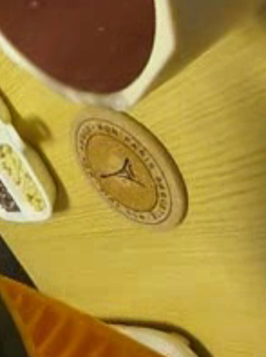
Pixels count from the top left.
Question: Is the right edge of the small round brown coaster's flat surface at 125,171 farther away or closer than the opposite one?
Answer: Closer

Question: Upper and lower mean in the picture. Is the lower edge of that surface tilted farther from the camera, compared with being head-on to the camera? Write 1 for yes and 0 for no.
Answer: 1

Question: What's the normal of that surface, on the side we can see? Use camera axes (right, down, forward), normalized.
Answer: (-0.64, 0.58, -0.50)

